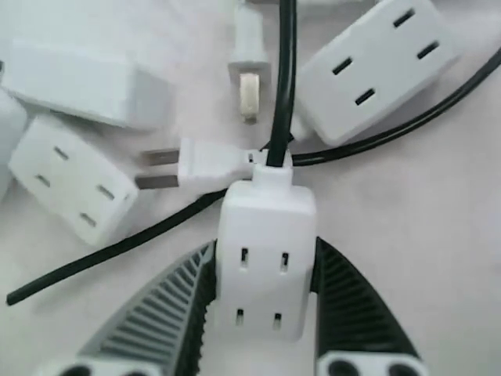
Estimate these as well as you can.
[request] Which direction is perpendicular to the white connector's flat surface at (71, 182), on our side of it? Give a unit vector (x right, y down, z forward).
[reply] [-0.19, 0.07, -0.98]
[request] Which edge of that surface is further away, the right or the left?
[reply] Left.
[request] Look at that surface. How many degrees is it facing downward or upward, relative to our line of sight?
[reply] 5° down.
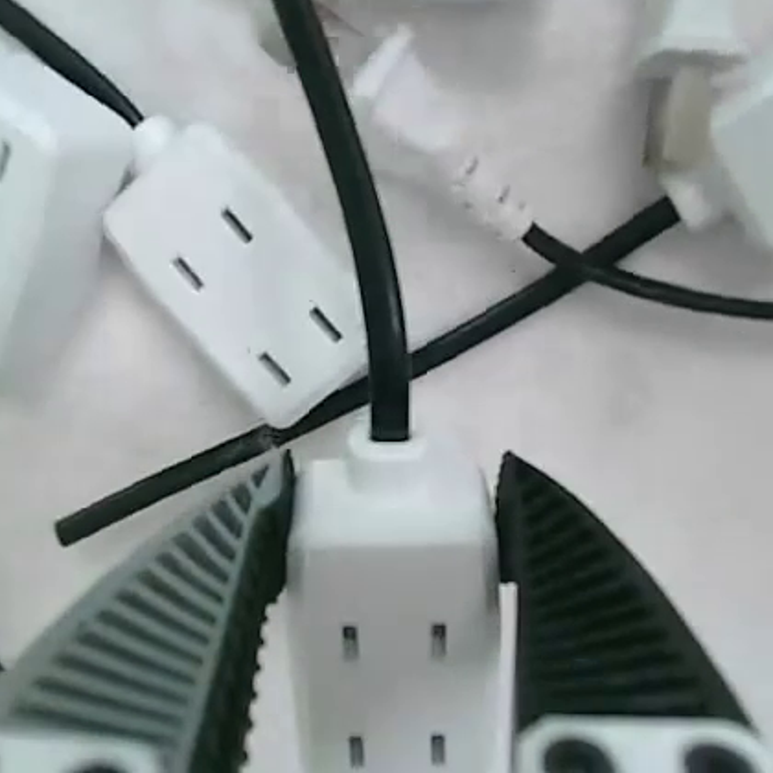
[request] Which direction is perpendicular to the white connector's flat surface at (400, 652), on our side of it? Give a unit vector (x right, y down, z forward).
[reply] [-0.03, 0.35, -0.94]
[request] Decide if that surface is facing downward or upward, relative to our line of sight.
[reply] Down.
